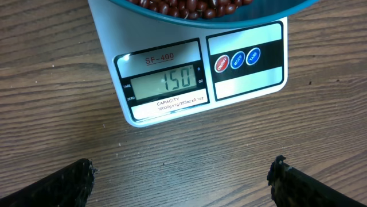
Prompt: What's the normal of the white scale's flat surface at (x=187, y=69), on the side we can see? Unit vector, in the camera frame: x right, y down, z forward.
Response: (0.16, 0.29, -0.94)

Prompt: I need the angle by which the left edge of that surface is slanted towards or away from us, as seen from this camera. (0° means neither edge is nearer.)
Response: Towards us by 11 deg

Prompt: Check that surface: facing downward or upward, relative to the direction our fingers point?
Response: Upward

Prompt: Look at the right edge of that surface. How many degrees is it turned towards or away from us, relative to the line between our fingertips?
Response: Away from us by 10 deg

